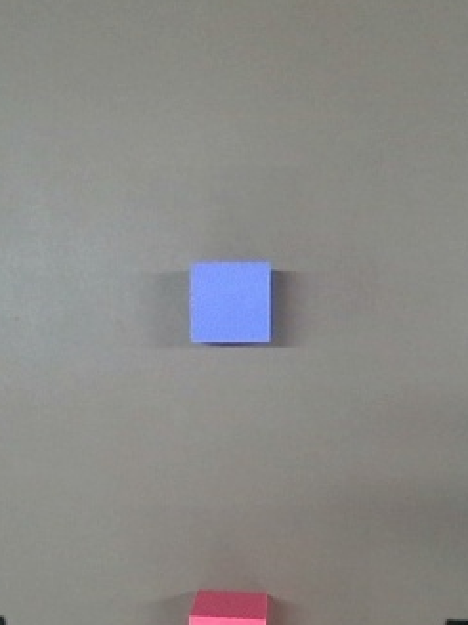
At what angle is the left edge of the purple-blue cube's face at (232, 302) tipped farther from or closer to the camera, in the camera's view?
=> Farther from the camera by 3 deg
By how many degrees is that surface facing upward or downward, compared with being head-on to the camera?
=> Upward by 3 deg
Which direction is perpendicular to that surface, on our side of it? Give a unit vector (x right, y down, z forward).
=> x=-0.04, y=-0.05, z=-1.00
